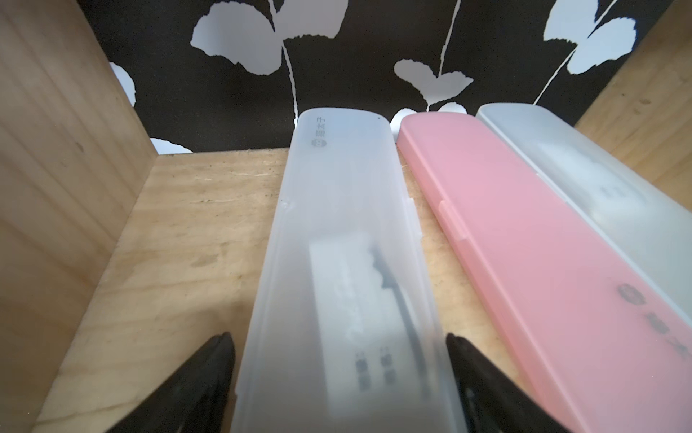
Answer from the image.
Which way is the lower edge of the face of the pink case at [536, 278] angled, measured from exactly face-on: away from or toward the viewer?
toward
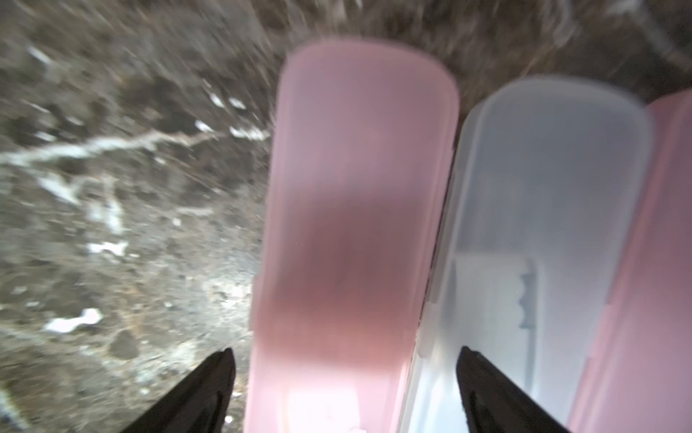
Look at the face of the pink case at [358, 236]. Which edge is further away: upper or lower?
lower
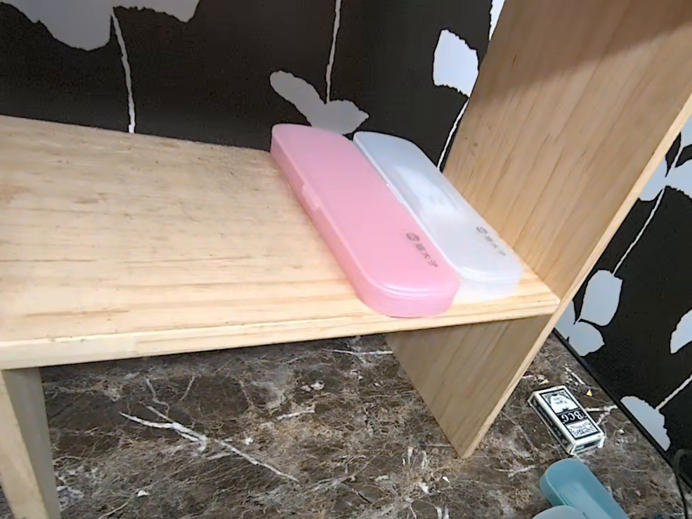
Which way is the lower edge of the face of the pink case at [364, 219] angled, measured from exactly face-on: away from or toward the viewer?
toward
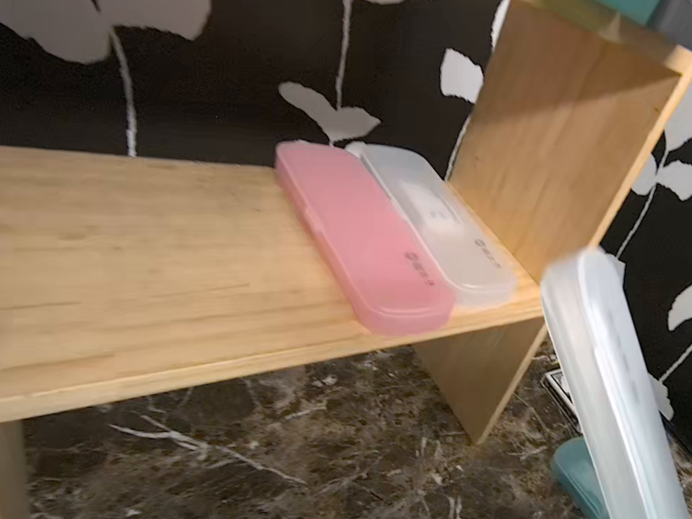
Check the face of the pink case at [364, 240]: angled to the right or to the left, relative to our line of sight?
right
